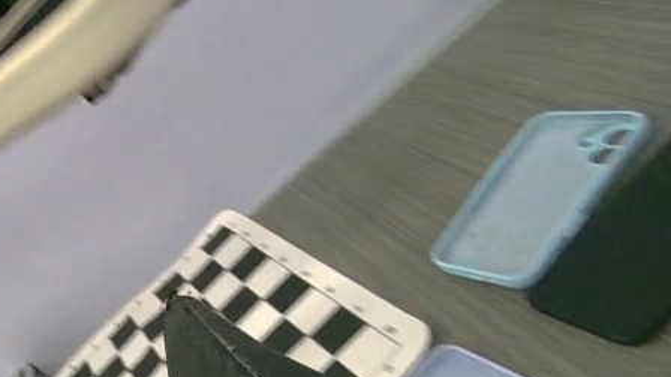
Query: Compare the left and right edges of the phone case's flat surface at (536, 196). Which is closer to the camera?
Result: right
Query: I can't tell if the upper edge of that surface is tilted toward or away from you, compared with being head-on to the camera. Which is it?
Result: away
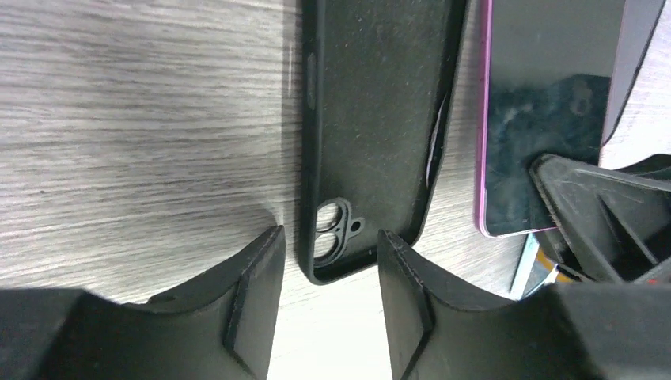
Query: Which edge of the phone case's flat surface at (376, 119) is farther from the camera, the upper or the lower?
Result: lower
